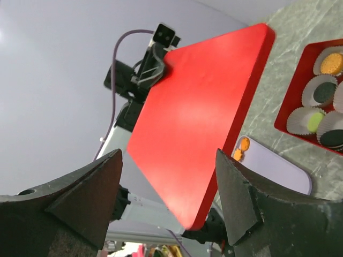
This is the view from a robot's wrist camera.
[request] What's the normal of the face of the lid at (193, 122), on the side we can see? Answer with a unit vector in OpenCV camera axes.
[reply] (-0.85, -0.30, -0.44)
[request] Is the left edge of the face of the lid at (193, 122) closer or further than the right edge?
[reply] Further
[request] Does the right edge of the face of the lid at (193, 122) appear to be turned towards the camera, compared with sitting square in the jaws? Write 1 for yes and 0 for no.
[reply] 1
